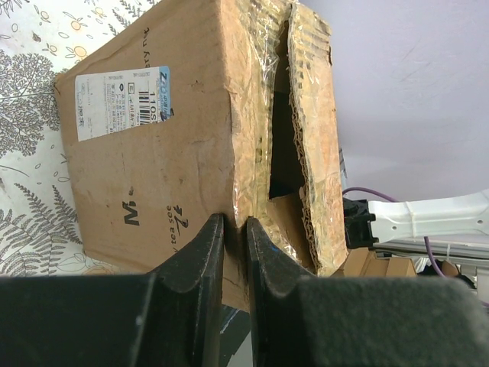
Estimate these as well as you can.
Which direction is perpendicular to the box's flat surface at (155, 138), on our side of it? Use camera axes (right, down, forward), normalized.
[-0.65, 0.13, -0.75]
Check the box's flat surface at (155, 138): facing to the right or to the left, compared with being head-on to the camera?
Left.
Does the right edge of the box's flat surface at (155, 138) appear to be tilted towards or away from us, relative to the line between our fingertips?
Towards.
